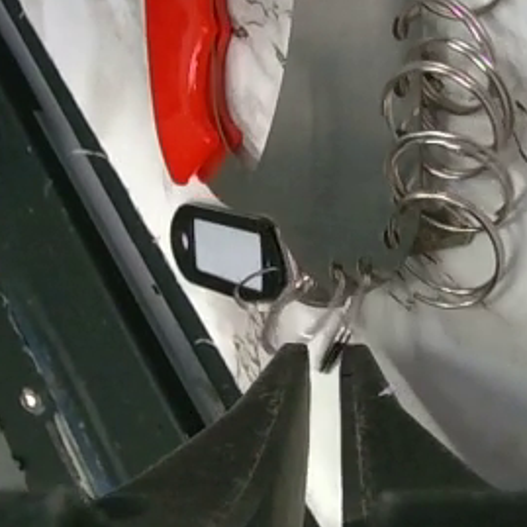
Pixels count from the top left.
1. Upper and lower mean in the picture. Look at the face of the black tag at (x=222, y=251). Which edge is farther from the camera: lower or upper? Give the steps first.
Normal (right, down, forward): [-0.75, 0.17, -0.64]
Result: Lower
